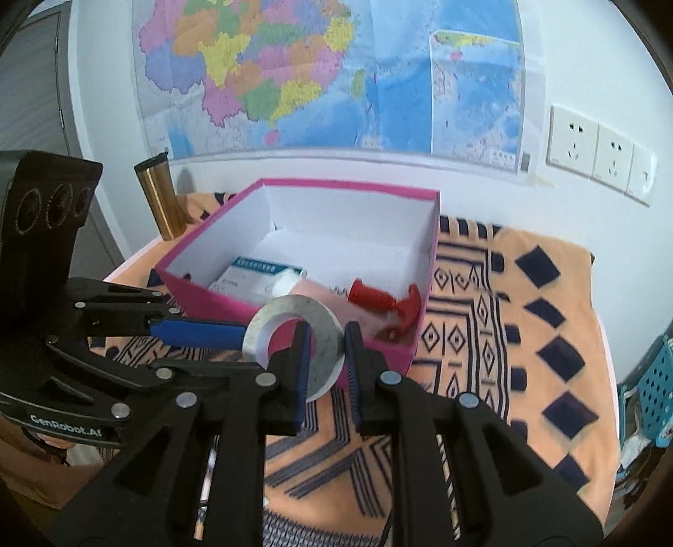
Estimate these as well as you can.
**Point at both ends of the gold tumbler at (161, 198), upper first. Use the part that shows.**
(149, 158) and (177, 237)

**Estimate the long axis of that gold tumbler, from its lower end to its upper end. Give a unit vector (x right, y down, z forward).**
(-0.03, -0.73, -0.68)

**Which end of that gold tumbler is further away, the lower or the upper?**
the lower end

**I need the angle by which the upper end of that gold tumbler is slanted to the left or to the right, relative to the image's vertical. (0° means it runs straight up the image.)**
to the left by 20°

